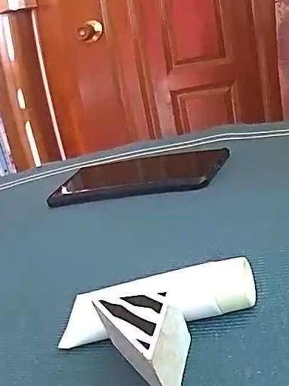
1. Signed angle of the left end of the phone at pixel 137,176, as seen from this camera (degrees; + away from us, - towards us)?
27
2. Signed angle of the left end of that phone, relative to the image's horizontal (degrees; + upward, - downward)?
-9
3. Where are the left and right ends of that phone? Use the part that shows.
46,193 and 229,164
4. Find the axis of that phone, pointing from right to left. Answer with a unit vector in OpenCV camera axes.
(-0.90, 0.10, 0.43)
